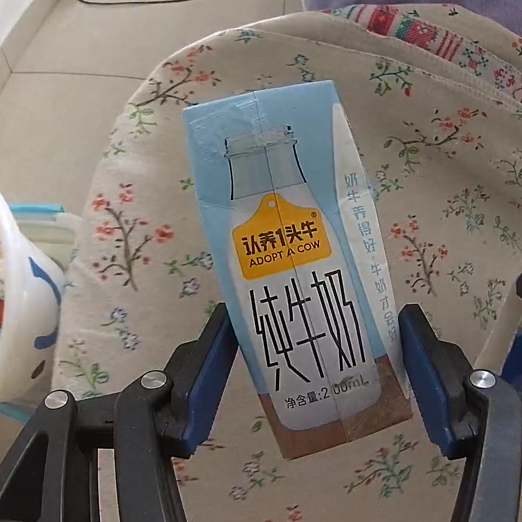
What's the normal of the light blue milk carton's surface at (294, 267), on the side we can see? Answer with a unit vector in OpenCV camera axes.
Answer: (-0.06, 0.01, -1.00)
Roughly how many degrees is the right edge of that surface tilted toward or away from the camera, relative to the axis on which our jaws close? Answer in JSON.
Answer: {"direction": "away", "degrees": 6}
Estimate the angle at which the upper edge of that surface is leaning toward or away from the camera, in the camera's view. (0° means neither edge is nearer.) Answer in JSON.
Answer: {"direction": "toward", "degrees": 2}
